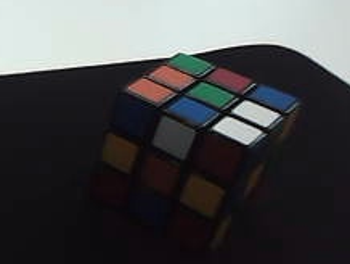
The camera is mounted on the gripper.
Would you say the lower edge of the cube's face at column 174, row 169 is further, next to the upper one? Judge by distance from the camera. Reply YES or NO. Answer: YES
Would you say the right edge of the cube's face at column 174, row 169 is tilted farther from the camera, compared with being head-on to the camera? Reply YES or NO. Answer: NO
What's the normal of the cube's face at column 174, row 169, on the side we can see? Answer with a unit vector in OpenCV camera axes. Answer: [-0.42, 0.36, -0.83]
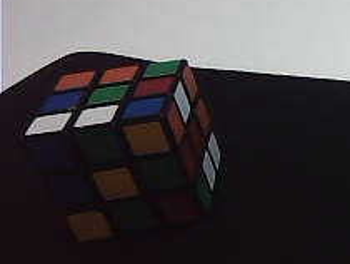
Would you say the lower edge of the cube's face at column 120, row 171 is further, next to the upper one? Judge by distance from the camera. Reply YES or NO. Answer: YES
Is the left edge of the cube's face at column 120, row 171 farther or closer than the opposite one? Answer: Farther
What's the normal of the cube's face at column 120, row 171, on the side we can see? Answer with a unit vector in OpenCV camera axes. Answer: [-0.15, 0.52, -0.84]
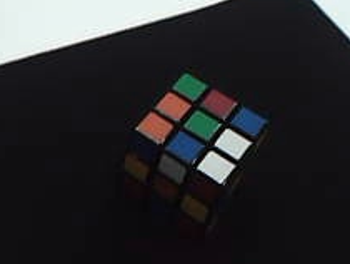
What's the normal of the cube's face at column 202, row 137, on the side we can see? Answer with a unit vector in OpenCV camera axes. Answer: [0.20, -0.59, -0.78]
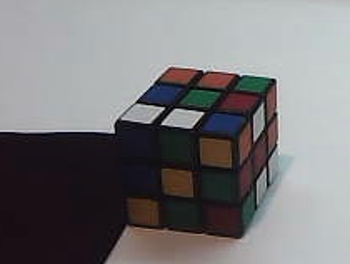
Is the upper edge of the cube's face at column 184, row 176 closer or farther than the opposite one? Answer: Closer
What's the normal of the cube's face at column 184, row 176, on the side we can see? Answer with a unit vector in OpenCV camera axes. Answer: [-0.41, 0.51, -0.76]
